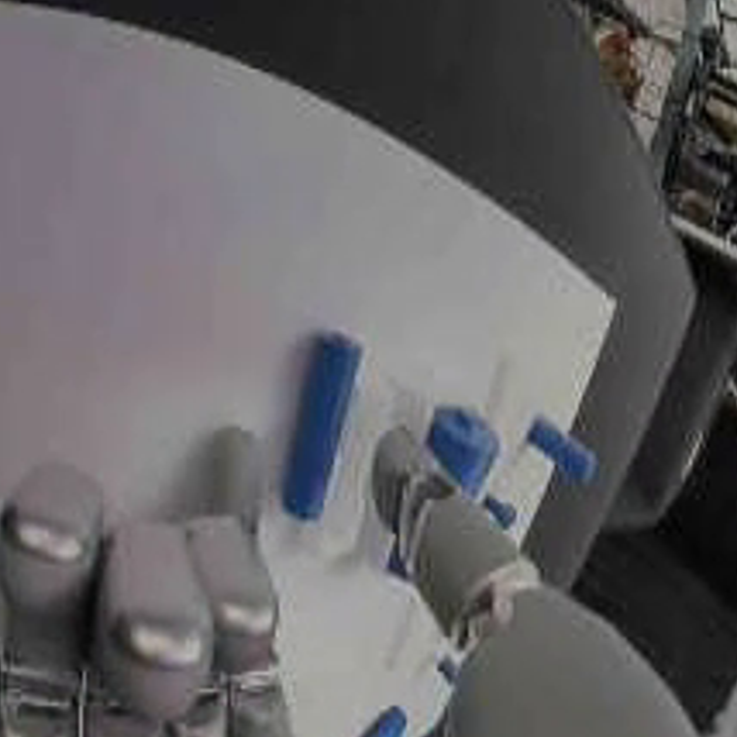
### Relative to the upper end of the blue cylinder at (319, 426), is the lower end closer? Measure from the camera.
No

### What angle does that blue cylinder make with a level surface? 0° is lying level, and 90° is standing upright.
1 degree

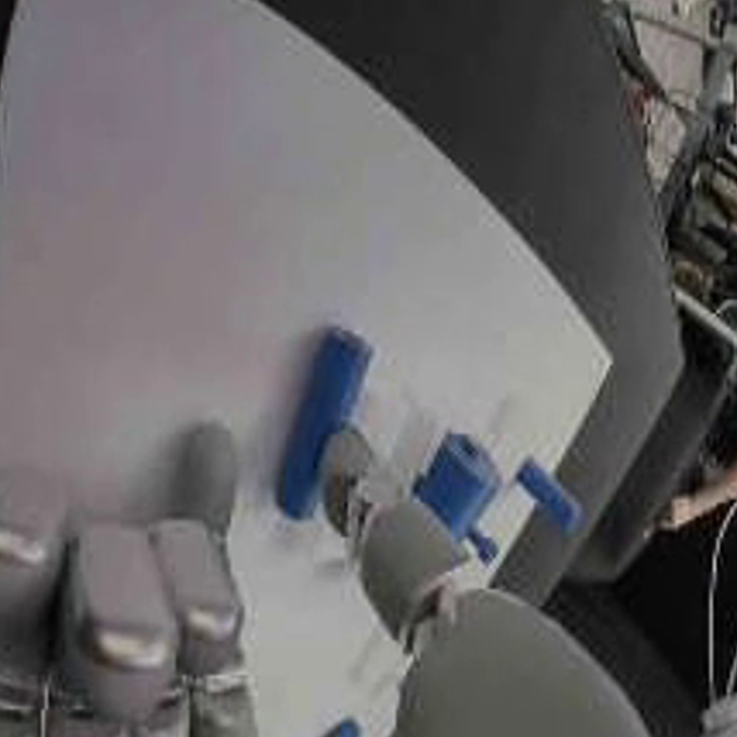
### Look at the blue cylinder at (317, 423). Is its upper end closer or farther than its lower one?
Closer

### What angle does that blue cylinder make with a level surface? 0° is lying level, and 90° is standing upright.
3 degrees

